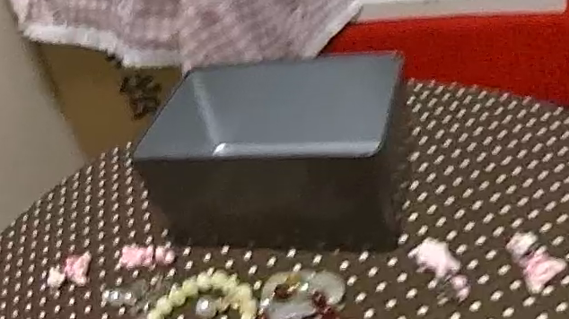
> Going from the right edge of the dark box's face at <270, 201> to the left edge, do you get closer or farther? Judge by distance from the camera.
Farther.
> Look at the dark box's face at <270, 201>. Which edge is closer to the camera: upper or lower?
Upper.
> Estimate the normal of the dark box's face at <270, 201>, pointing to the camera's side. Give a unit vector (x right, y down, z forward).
[-0.27, 0.63, -0.73]
